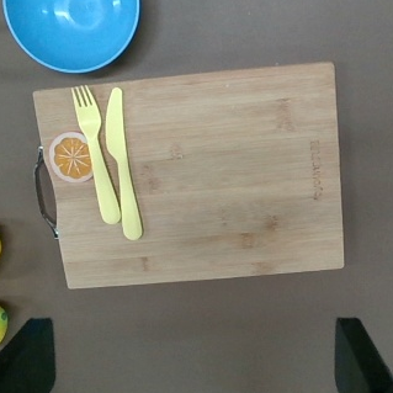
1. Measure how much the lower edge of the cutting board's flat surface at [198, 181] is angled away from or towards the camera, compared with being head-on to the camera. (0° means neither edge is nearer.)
16° away.
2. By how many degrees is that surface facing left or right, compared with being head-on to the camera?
4° left.
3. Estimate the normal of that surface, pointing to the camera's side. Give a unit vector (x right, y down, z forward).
[-0.08, 0.30, -0.95]
